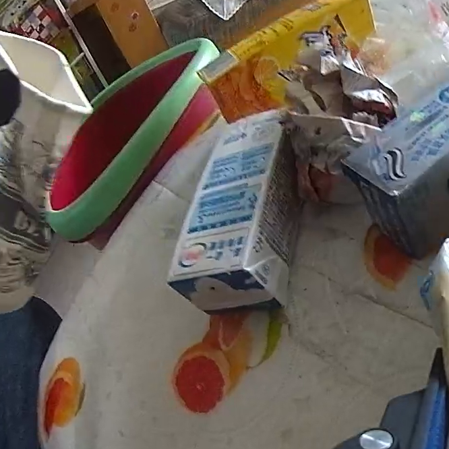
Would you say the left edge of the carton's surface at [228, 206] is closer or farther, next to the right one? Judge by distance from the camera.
Farther
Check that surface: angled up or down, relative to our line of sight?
Up
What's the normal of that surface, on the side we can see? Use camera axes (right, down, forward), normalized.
x=-0.56, y=-0.57, z=-0.60
